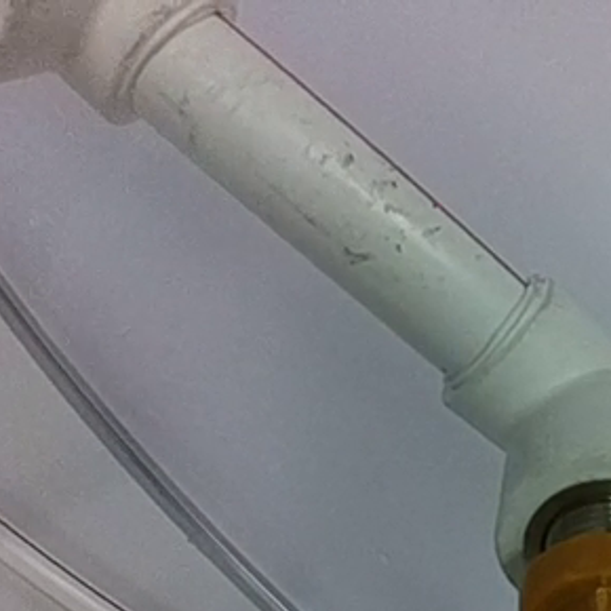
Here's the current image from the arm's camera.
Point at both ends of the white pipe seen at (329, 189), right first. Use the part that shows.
(492, 337) and (164, 42)
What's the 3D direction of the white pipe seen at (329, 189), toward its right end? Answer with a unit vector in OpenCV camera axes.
(0.76, 0.65, -0.04)
